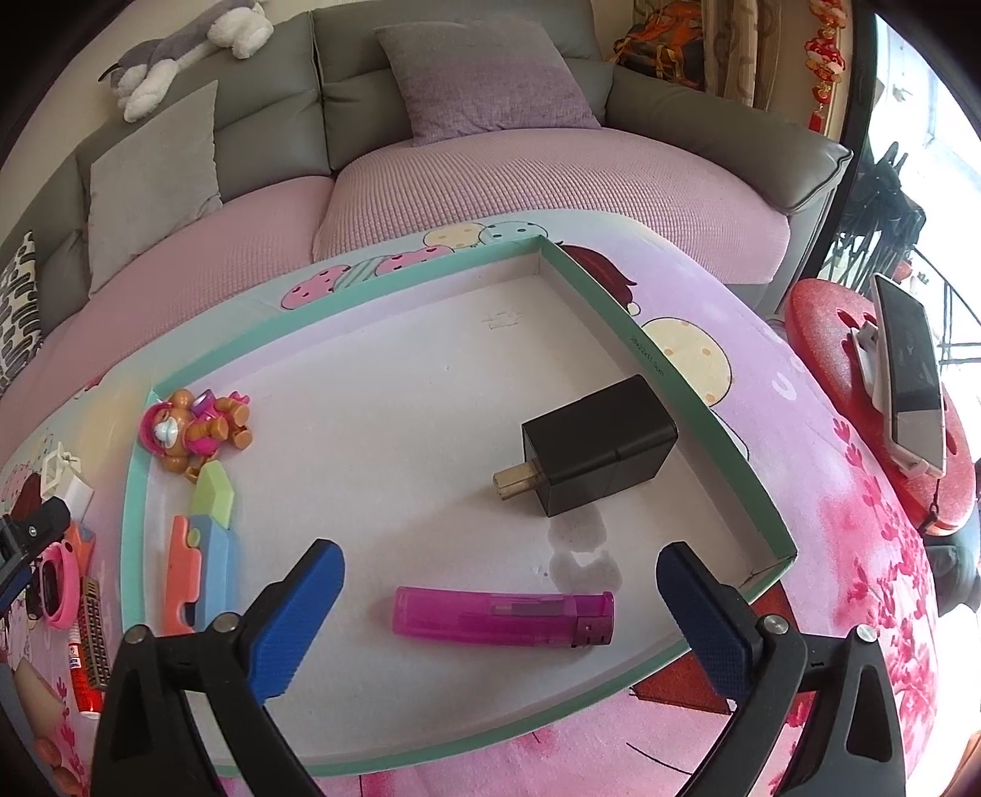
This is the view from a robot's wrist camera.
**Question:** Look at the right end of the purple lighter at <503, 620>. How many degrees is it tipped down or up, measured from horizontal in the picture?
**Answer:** Down by 4°

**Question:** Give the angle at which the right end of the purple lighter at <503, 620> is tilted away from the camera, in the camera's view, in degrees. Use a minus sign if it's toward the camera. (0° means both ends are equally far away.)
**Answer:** -6

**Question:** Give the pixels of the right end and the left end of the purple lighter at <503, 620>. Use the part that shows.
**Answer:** <614, 622> and <392, 608>

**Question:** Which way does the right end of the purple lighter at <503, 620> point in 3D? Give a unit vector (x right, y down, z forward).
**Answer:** (0.99, 0.00, -0.14)

